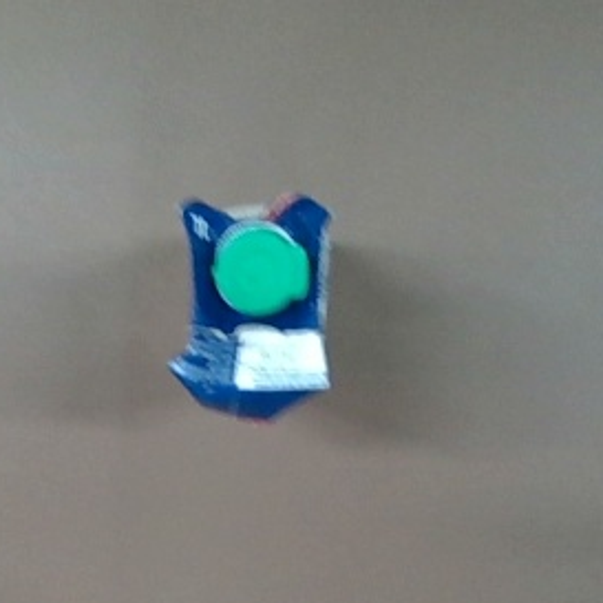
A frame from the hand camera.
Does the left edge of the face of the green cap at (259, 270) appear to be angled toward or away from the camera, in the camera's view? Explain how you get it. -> Normal (right, down, forward): x=-0.09, y=0.06, z=-0.99
Result: Away.
